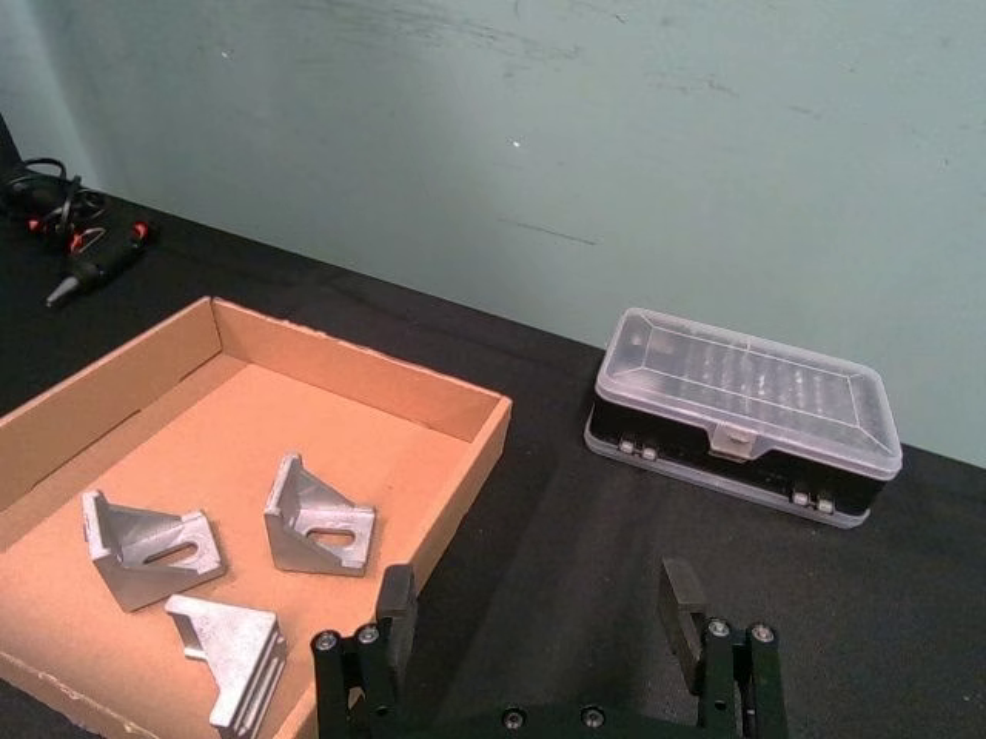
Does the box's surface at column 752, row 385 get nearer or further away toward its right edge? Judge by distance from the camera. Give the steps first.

Normal (right, down, forward): [0.09, -0.77, -0.63]
Result: further away

